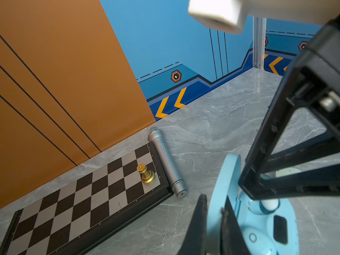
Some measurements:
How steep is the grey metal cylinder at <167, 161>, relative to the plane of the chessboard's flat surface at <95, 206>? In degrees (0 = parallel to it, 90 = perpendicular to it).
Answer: 4°
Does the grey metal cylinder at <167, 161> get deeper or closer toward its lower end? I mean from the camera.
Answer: Closer
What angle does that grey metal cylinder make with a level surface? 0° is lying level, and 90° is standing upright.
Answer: 4°
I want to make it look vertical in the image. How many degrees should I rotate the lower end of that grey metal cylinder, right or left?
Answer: Turn it left by 23°
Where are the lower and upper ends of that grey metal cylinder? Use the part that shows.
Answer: <182, 197> and <152, 127>
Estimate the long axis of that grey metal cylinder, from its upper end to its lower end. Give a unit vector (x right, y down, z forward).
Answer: [0.33, 0.58, -0.75]
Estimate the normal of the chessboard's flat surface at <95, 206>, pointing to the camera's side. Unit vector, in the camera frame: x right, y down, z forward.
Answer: [-0.32, -0.72, -0.61]
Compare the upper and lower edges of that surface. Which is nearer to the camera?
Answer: Lower
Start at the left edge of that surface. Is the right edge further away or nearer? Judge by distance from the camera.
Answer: Nearer
